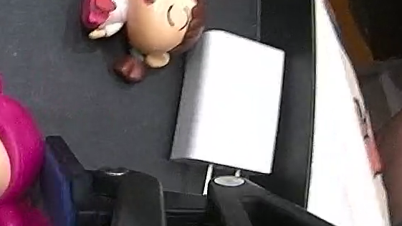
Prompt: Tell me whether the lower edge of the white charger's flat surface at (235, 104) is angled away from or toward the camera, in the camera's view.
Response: Toward

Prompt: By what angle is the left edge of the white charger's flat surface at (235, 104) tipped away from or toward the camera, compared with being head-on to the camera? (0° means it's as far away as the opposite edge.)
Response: Toward by 34°

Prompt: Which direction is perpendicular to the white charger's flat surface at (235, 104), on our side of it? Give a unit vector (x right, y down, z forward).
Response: x=0.51, y=-0.11, z=-0.86

